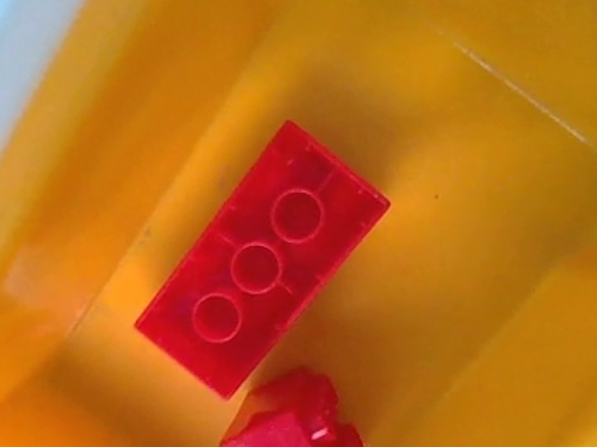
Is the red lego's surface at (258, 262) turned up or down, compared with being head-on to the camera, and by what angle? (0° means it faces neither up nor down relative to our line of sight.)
Down by 4°.
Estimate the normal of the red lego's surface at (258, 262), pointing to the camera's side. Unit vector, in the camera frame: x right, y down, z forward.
x=-0.05, y=0.02, z=-1.00
